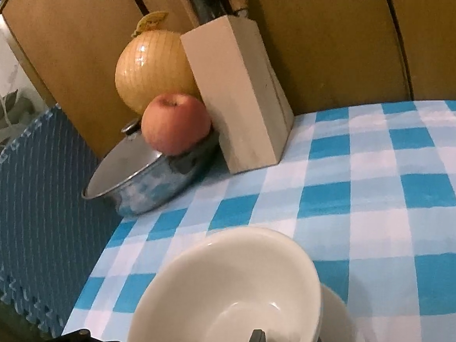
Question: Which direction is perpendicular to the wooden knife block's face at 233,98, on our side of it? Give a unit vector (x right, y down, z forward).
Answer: (-0.36, 0.39, -0.85)

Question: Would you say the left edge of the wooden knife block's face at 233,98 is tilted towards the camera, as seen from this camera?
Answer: nope

